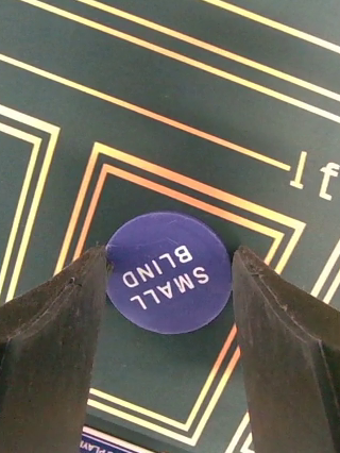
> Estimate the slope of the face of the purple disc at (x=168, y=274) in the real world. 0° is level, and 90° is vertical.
1°
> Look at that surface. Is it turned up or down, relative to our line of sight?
down
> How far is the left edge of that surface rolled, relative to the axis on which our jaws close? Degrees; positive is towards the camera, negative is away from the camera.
-5
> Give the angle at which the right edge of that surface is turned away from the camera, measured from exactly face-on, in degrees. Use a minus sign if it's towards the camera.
-6
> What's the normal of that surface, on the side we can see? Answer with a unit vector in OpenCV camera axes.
x=-0.10, y=0.32, z=-0.94
